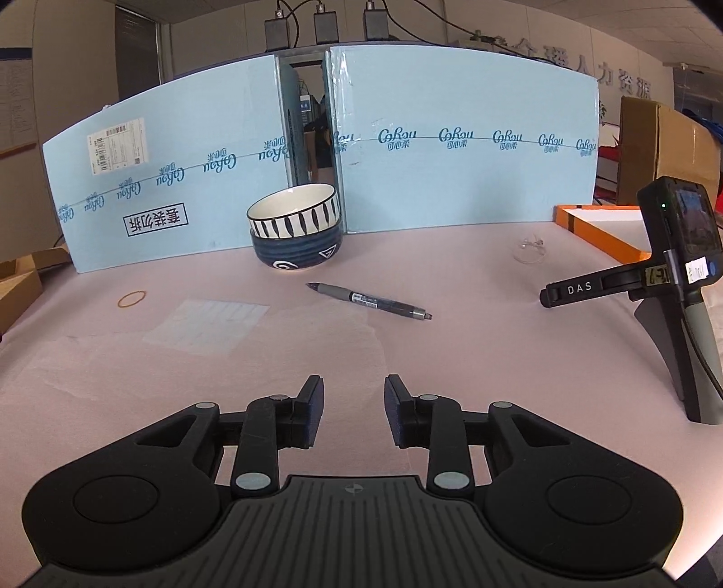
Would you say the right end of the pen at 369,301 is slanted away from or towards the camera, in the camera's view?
Towards.
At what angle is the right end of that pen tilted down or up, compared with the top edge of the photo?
15 deg down.
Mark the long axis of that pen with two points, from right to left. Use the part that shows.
432,317 and 305,284
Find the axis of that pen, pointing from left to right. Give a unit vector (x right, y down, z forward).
[0.85, 0.21, -0.48]
